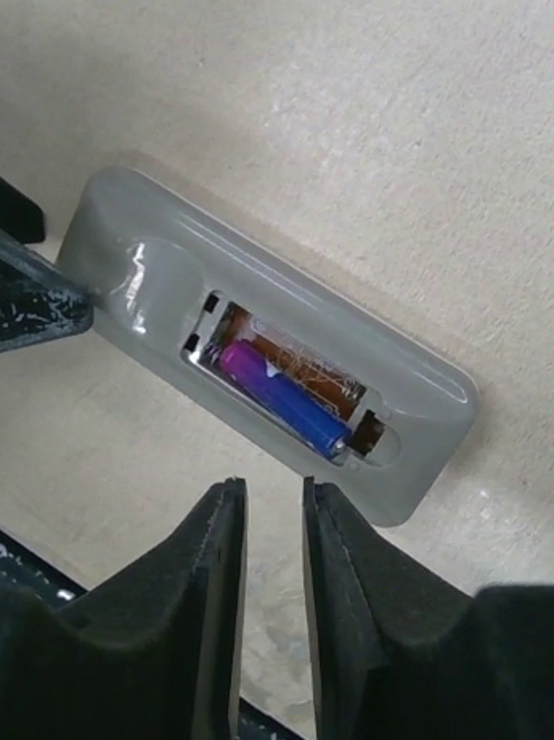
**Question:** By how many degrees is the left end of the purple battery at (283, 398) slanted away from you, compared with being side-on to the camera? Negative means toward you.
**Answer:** 21

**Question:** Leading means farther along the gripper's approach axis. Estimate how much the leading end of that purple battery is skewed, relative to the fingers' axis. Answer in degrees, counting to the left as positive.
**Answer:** 46

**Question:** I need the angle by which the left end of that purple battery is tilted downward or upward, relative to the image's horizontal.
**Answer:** Up by 40°

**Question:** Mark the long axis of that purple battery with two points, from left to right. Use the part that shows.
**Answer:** (224, 349) and (342, 447)

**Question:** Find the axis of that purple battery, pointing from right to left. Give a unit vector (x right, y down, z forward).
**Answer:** x=-0.71, y=-0.58, z=0.39

